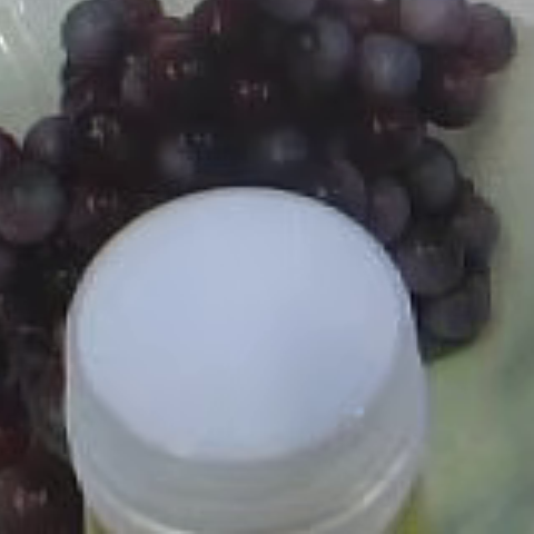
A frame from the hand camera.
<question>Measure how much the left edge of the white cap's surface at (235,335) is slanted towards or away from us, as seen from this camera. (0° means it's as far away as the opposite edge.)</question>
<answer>Away from us by 4°.</answer>
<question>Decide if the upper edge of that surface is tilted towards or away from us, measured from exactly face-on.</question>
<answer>Away from us.</answer>
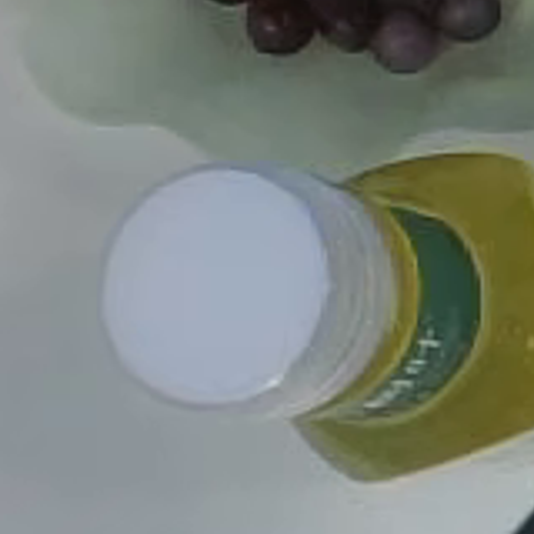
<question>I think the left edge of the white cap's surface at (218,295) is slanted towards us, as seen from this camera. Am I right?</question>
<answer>Nope.</answer>
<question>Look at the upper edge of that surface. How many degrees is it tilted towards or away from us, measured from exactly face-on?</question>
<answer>Away from us by 3°.</answer>
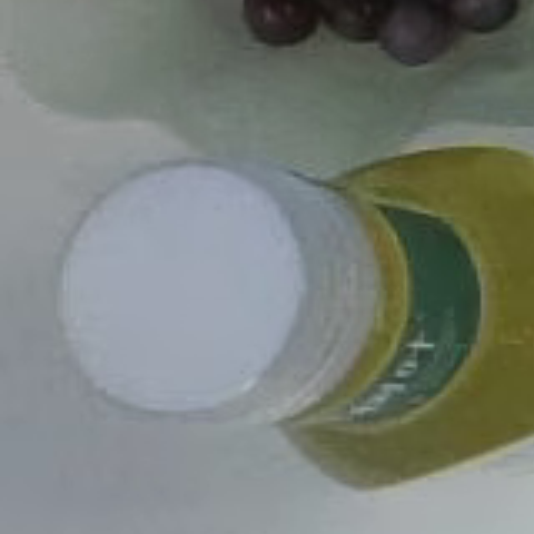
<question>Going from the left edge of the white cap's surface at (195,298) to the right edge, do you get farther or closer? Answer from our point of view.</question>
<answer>Closer.</answer>
